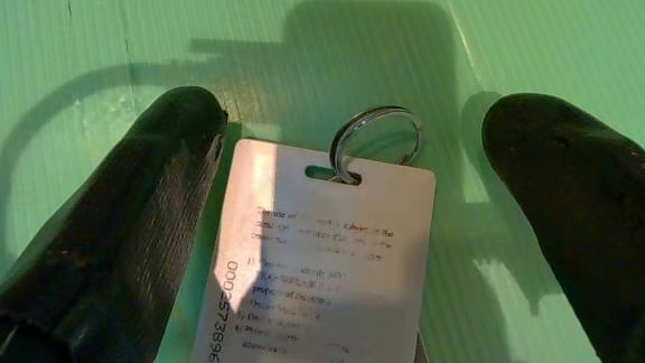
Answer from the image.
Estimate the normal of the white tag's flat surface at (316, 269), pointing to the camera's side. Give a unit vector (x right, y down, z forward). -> [0.01, -0.10, -1.00]
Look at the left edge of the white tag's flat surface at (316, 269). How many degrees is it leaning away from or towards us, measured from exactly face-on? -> 0°
